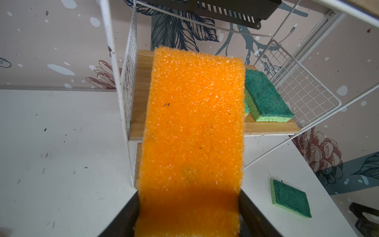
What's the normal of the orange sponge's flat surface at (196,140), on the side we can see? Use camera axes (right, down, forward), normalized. (0.12, -0.13, -0.98)
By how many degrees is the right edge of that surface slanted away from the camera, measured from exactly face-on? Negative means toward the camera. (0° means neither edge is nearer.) 10
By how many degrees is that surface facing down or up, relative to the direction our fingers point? Up by 35 degrees
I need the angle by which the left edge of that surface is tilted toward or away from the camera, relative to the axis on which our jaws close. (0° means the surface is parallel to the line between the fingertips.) Toward by 6 degrees
